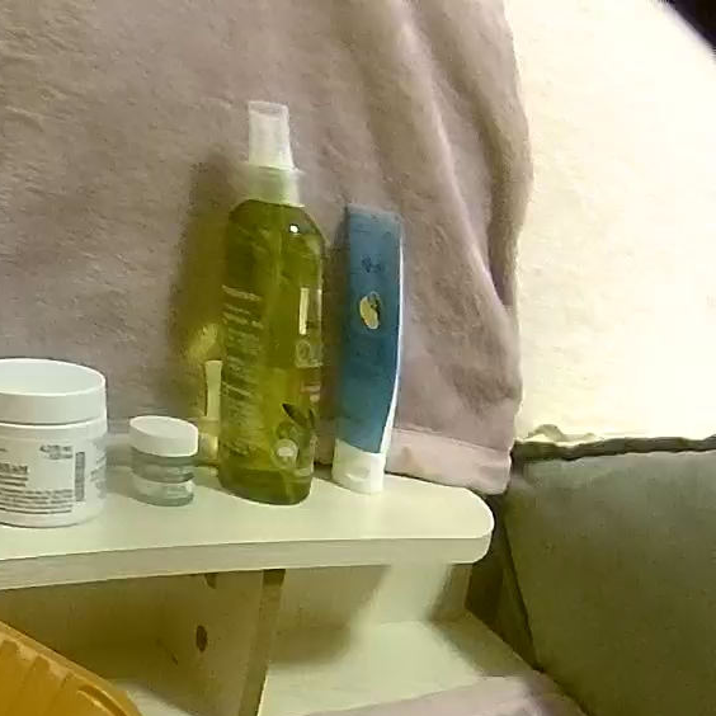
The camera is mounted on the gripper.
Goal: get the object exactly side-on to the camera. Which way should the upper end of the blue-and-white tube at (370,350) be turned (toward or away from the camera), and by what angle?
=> turn it 4 degrees away from the camera
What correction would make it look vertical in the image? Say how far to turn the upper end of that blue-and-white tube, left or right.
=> turn it 4 degrees left
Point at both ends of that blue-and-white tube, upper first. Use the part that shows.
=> (373,208) and (356,491)
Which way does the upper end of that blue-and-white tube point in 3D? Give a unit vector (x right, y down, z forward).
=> (0.15, -0.99, -0.08)
